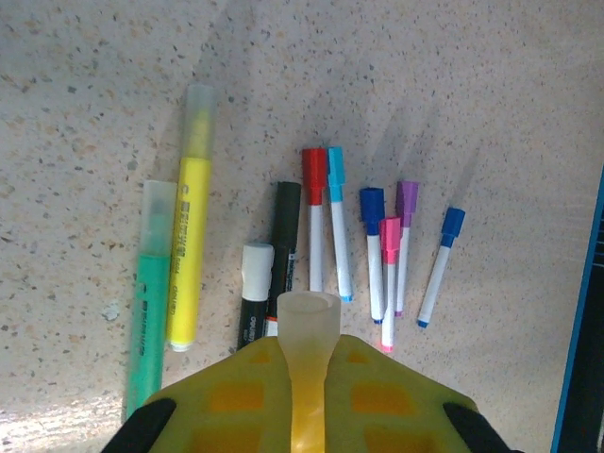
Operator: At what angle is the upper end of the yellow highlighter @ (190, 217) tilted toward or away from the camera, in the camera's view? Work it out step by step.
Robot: Ends: upper (203, 84); lower (177, 351)
Axis, lower to upper (right, down, forward): (0.12, -0.99, -0.07)
Result: 5 deg toward
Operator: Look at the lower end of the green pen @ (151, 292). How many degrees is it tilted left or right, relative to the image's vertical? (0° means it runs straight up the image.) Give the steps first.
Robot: Ends: lower (143, 415); upper (159, 181)
Result: 4 deg left
